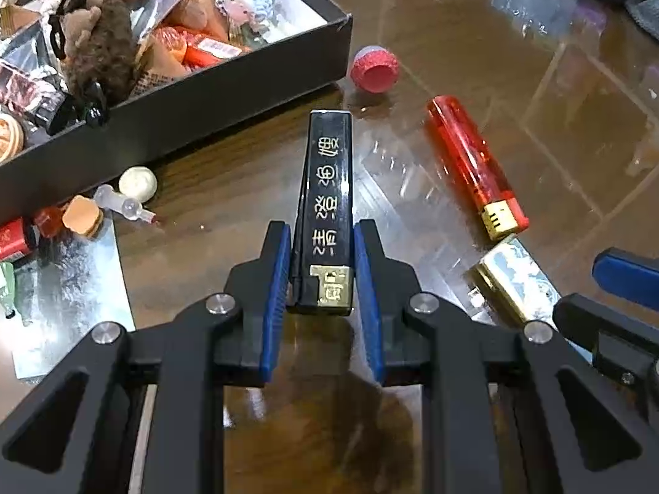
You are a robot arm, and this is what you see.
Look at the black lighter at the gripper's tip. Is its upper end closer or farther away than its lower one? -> farther away
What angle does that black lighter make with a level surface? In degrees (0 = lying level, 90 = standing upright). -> 2 degrees
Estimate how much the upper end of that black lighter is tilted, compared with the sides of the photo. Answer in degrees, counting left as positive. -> -4
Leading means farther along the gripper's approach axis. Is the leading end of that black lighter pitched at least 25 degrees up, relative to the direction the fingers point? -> yes
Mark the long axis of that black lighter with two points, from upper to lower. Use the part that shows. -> <332, 110> and <316, 313>
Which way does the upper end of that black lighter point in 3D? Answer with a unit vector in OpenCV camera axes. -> x=0.06, y=-0.94, z=0.35
